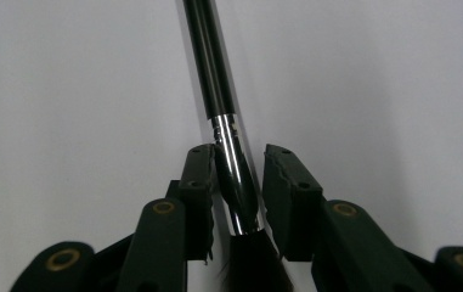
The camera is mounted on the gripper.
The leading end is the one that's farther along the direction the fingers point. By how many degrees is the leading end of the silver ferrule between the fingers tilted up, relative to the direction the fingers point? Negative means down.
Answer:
67
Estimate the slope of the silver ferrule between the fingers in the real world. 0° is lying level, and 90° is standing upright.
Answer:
1°.
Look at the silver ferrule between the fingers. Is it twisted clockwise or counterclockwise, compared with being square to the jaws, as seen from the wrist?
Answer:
Counterclockwise.
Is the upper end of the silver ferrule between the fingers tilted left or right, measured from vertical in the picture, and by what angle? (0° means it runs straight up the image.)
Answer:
13° left.
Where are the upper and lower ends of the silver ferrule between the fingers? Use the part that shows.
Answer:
(221, 115) and (249, 233)
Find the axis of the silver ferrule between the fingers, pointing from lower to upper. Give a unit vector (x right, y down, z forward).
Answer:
x=-0.23, y=-0.97, z=0.07
